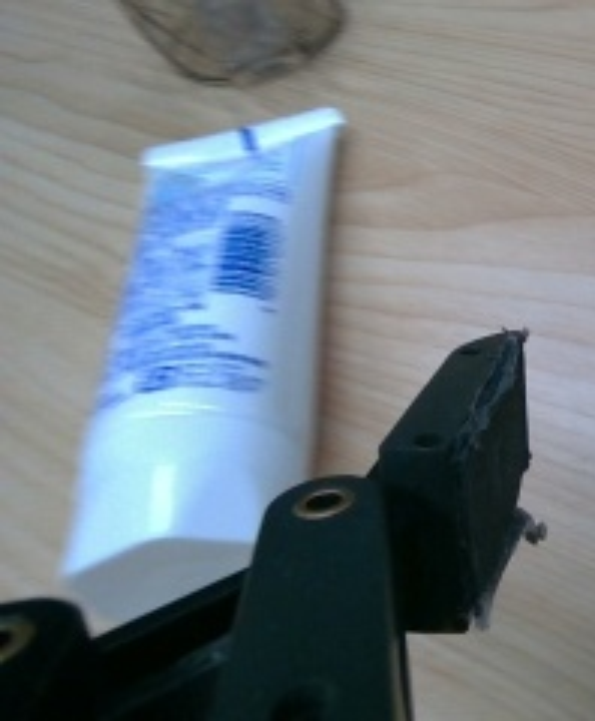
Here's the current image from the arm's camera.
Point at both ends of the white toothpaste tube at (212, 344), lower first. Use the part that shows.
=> (160, 619) and (263, 83)
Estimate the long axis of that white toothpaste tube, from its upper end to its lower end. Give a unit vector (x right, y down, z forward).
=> [-0.05, 0.72, -0.69]
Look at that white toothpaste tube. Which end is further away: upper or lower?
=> upper
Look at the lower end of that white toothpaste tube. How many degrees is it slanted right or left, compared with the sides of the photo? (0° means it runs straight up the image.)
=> left by 11°
